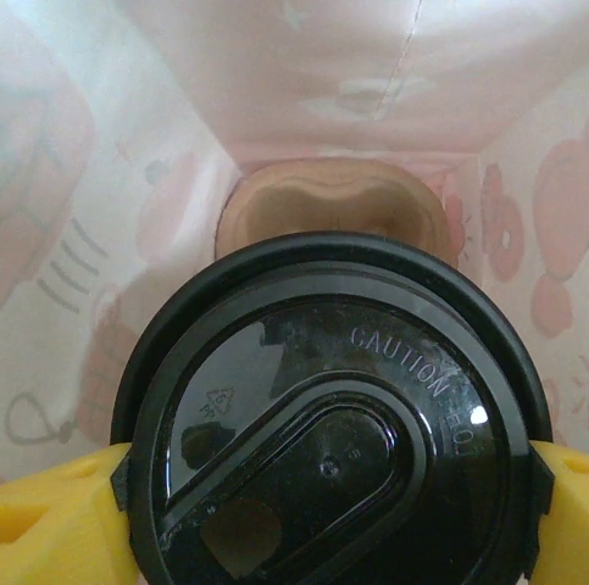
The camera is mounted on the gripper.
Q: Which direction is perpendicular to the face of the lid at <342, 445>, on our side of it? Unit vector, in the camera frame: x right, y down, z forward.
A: (-0.07, -0.06, -1.00)
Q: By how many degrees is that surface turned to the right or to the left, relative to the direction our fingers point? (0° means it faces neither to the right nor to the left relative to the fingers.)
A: 0 degrees
